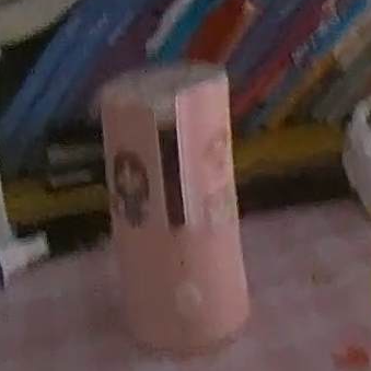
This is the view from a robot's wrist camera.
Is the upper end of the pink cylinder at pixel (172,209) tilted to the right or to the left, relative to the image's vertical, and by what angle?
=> 5° left
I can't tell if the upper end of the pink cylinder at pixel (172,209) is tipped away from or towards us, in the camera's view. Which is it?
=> Towards
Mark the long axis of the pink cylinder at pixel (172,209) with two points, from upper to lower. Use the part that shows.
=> (165,65) and (189,353)
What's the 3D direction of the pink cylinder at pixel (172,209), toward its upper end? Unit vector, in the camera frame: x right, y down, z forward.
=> [-0.09, -0.94, -0.34]
